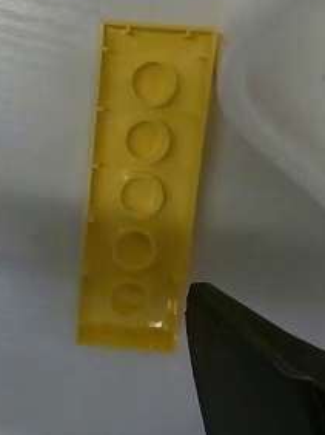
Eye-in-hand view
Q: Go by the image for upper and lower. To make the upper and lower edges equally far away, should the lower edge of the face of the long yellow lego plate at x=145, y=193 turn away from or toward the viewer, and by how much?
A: turn it toward the viewer by 10 degrees
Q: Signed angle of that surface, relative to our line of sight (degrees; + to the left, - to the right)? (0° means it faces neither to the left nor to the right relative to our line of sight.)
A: -3
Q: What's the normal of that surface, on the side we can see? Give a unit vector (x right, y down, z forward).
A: (0.08, 0.22, -0.97)
